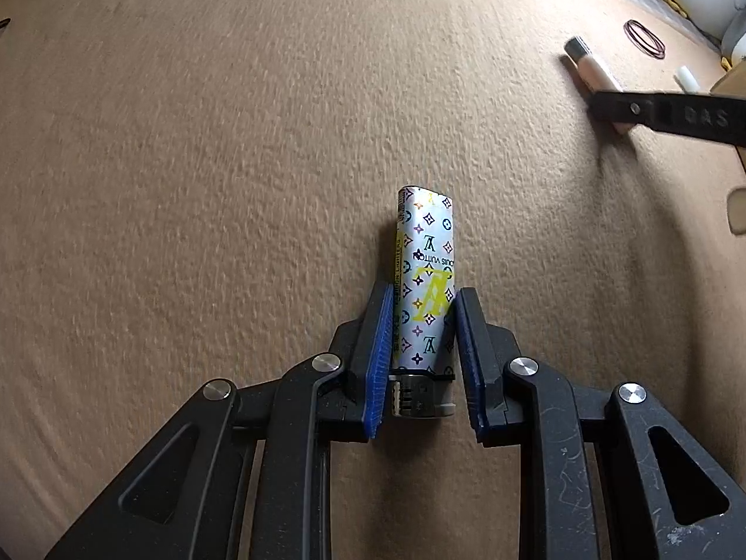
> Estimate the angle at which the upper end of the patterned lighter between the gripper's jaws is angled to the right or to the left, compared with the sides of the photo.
0°
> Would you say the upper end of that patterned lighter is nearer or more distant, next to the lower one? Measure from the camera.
more distant
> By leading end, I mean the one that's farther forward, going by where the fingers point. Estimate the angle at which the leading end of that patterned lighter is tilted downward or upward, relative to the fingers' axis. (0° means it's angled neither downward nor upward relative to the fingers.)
up by 45°
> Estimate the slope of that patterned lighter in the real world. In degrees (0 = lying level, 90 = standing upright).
4°
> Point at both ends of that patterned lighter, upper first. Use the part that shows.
column 423, row 186 and column 424, row 417
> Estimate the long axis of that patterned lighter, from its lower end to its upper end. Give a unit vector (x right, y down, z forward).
(0.05, -0.95, 0.30)
